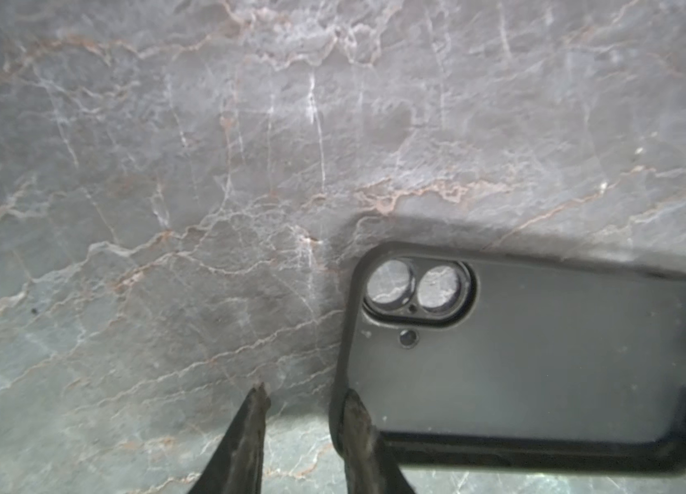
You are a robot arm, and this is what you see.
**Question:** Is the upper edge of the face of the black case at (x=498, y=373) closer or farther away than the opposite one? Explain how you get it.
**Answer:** Normal (right, down, forward): [0.19, 0.19, -0.96]
Result: Closer.

